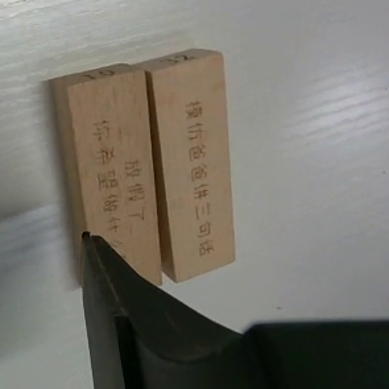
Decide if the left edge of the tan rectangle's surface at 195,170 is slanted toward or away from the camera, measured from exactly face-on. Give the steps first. Normal (right, down, forward): x=0.54, y=0.34, z=-0.77
Result: Toward.
